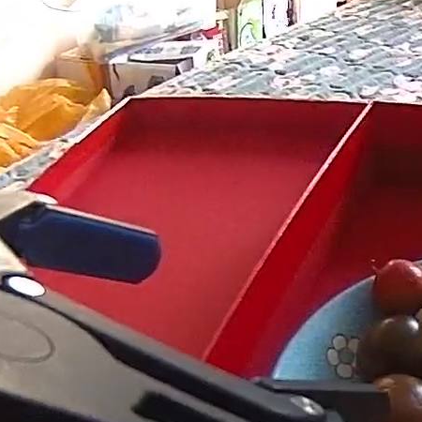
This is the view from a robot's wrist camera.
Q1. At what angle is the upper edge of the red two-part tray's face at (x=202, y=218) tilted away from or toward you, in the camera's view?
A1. 59 deg away from me.

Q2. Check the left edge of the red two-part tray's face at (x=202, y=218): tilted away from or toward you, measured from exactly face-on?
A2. Away from me.

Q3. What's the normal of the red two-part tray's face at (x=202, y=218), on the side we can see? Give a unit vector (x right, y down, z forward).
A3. (-0.17, -0.85, -0.50)

